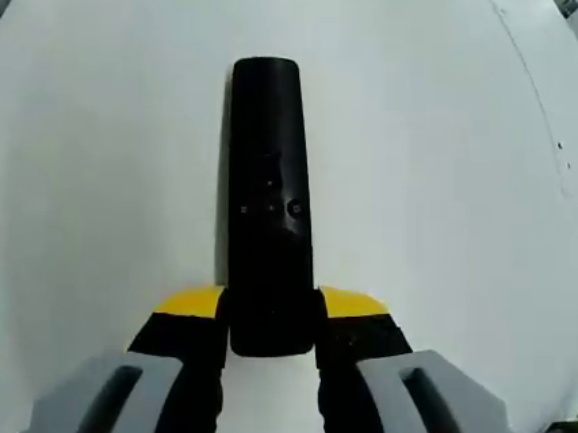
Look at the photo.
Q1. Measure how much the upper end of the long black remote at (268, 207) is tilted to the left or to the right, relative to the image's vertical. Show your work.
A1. Ends: upper (268, 58); lower (269, 355)
Result: 0°

